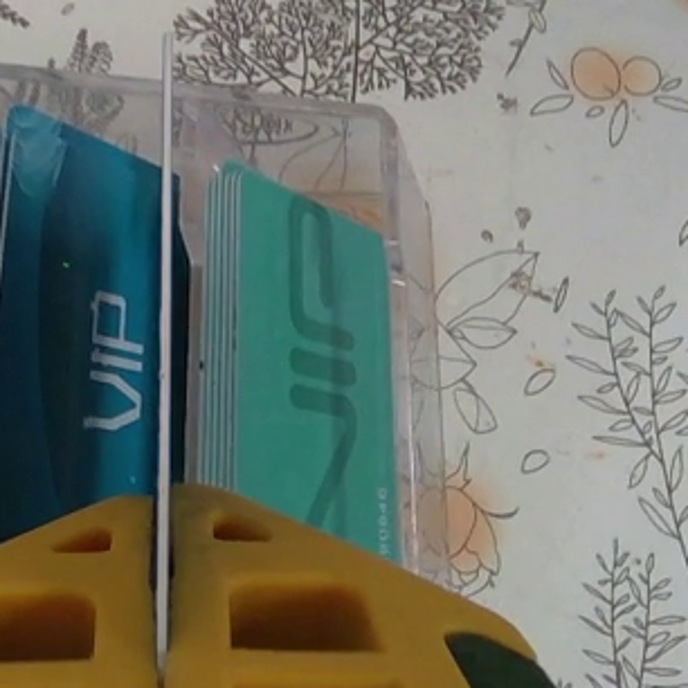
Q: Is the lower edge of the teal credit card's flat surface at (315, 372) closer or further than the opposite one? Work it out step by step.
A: Normal (right, down, forward): [0.80, -0.13, -0.59]
Result: Closer
